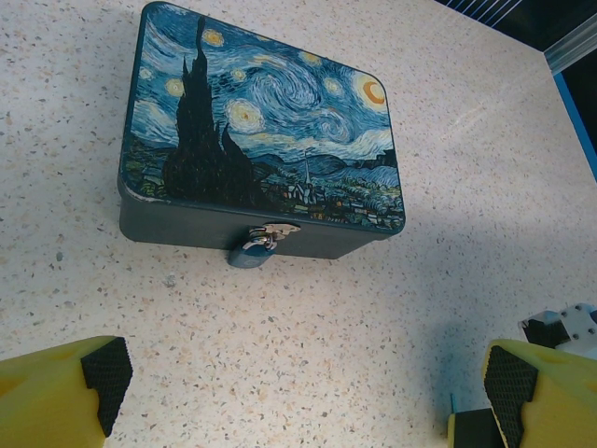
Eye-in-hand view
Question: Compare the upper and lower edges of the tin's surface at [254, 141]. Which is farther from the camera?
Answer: upper

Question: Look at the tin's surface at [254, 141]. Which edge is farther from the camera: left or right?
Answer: right

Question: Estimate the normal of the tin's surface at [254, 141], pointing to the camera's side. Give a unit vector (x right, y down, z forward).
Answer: (0.44, -0.33, -0.83)

